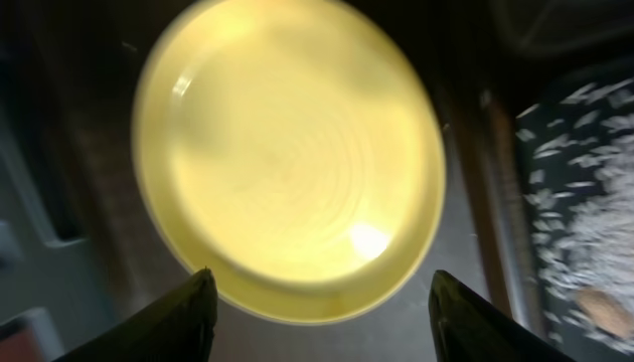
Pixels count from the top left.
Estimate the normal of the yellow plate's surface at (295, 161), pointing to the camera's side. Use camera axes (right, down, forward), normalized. [-0.36, 0.25, -0.90]
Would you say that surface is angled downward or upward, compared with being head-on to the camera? Down.
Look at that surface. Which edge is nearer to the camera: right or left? Right.
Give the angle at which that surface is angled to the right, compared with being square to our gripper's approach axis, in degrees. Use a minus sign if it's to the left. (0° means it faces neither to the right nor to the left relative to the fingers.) -21
